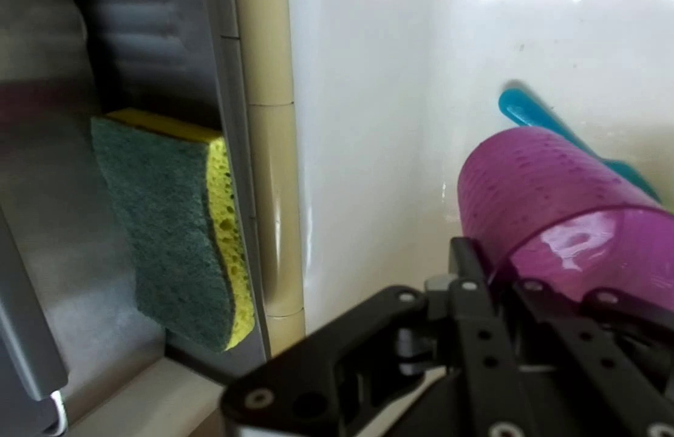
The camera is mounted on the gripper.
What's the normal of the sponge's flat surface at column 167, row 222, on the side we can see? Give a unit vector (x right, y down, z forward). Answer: x=-0.53, y=0.36, z=-0.77
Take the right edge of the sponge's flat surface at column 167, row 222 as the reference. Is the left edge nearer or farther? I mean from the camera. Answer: Farther
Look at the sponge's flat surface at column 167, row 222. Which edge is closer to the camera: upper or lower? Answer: The upper edge
